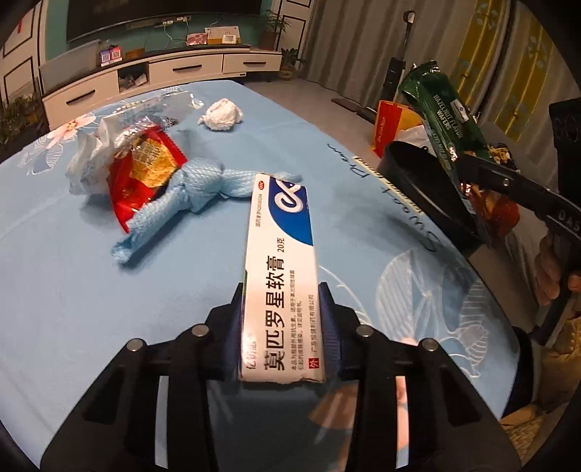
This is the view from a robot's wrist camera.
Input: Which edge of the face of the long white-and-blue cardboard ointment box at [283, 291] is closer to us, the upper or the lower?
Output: Lower
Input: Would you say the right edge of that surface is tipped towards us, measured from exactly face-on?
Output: No
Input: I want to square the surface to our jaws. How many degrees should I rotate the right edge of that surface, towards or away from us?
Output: Turn it 13° towards us
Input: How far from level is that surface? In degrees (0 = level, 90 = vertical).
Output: 4°
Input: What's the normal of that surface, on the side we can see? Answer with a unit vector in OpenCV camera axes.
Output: [0.28, -0.58, -0.77]
